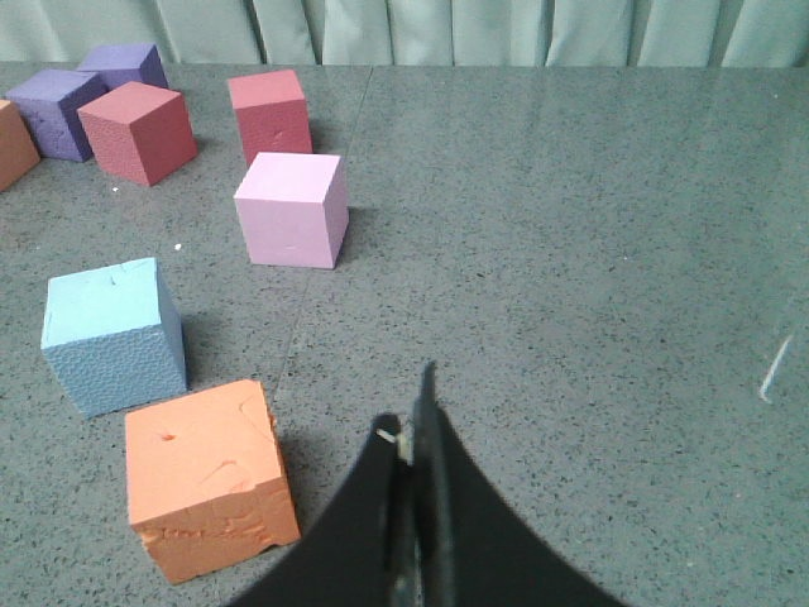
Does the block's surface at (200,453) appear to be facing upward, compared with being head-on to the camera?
yes
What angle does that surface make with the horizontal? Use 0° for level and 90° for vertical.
1°
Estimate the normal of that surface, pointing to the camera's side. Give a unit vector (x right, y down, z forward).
[-0.01, -0.72, -0.69]
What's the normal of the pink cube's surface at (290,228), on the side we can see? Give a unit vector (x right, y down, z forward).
[-0.12, 0.70, -0.70]
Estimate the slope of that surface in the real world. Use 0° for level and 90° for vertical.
89°
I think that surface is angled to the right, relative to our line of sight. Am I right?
no
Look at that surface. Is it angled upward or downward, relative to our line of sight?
downward
